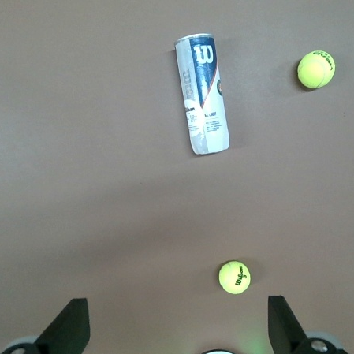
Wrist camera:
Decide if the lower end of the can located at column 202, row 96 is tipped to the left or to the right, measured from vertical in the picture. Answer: right
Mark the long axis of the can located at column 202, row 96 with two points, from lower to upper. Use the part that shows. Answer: column 211, row 153 and column 192, row 35
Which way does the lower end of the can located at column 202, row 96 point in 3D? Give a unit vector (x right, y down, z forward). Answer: [0.18, 0.97, 0.16]
